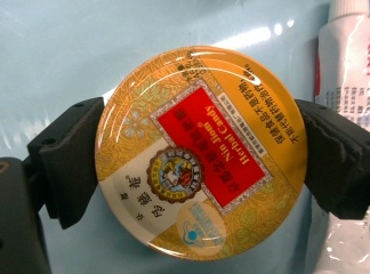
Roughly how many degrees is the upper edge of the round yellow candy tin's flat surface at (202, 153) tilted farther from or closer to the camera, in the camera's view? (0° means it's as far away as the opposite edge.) Closer by 4°
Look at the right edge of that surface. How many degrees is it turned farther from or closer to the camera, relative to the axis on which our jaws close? Farther by 3°
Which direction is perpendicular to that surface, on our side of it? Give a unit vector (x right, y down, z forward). x=0.07, y=0.01, z=-1.00
